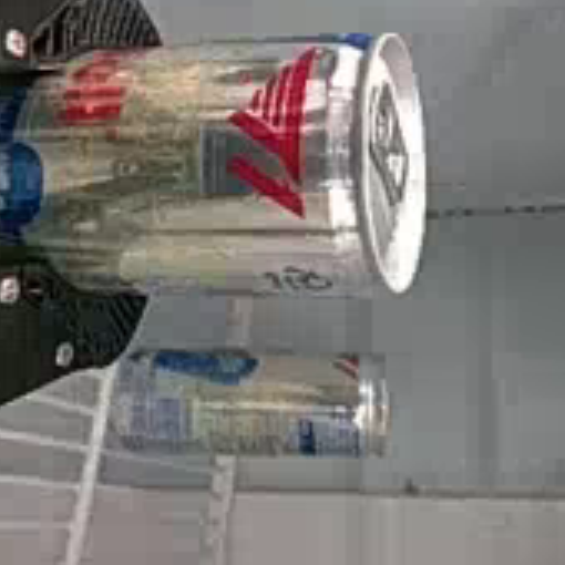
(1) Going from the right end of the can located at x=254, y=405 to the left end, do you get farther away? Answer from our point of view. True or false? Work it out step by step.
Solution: Ends: left x=115, y=401; right x=386, y=408
Axis, right to left (right, down, forward): (-0.98, -0.02, 0.21)
Result: True
